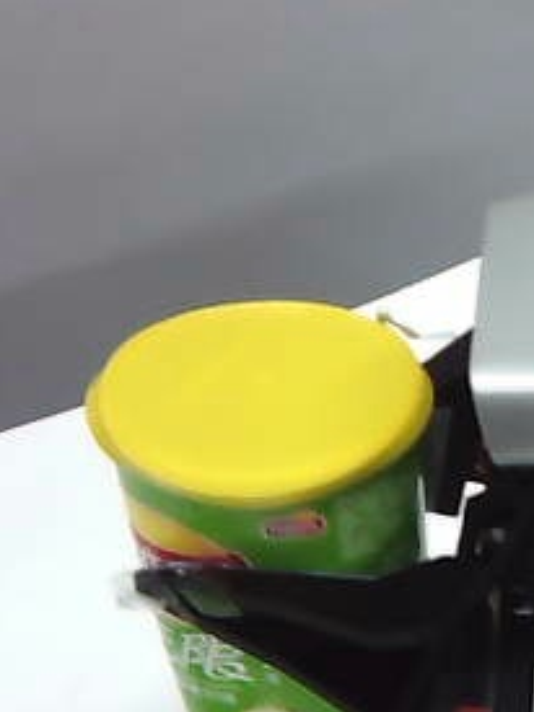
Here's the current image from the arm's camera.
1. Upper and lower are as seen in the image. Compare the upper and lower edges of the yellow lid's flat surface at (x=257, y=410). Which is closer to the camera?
The lower edge
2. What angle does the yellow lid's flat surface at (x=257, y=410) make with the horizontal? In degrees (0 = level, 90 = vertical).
4°
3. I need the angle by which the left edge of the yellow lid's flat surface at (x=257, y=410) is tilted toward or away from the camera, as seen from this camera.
2° away from the camera
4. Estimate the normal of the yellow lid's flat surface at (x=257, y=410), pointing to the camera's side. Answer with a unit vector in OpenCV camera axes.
[-0.01, -0.74, -0.67]
